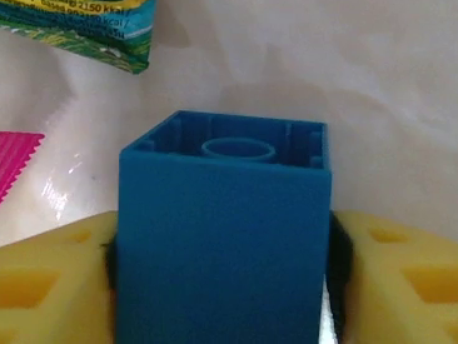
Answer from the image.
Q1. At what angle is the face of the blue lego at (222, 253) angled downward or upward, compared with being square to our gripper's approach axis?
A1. Upward by 22 degrees.

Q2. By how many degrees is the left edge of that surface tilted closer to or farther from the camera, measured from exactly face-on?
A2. Farther from the camera by 9 degrees.

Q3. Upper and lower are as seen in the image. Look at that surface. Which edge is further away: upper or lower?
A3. The lower edge.

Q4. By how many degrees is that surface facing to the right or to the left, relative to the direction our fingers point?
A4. To the left by 8 degrees.

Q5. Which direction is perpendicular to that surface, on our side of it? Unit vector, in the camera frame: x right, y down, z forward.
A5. [-0.13, 0.31, -0.94]

